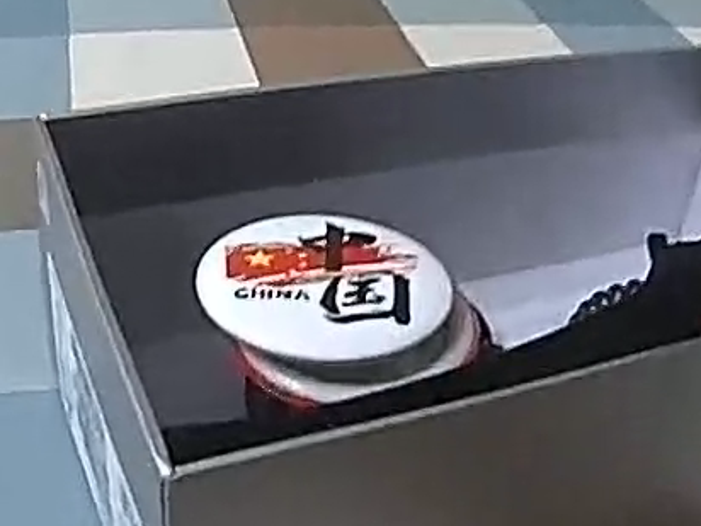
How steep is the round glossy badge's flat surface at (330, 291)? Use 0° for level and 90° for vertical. 1 deg
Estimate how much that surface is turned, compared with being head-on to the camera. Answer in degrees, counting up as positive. 52
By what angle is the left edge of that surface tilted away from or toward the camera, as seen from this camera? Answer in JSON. {"direction": "toward", "degrees": 9}
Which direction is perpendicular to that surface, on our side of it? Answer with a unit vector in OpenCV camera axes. [0.10, -0.80, -0.59]
